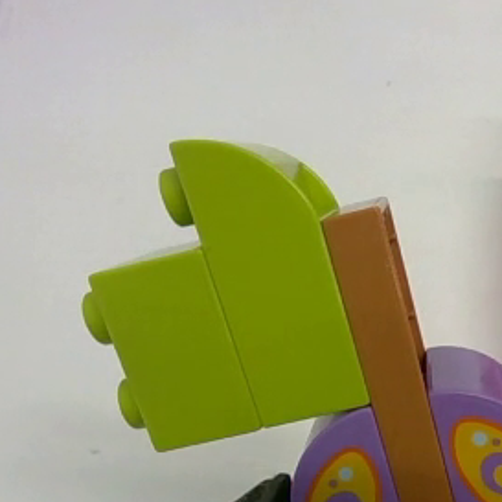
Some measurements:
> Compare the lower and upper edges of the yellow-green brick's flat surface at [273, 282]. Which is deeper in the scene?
lower
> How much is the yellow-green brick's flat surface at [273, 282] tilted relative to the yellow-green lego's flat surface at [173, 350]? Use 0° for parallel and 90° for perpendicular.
2 degrees
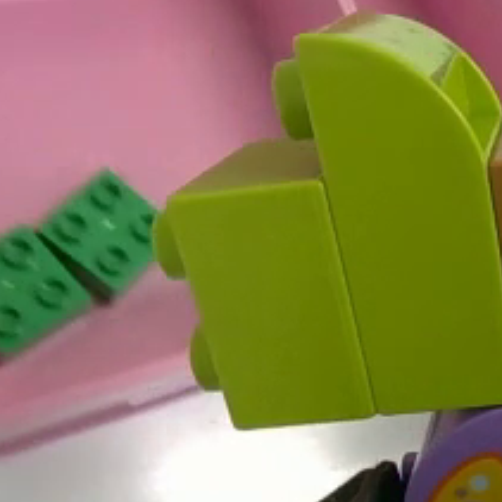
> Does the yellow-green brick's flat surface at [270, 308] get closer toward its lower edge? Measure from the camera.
nope
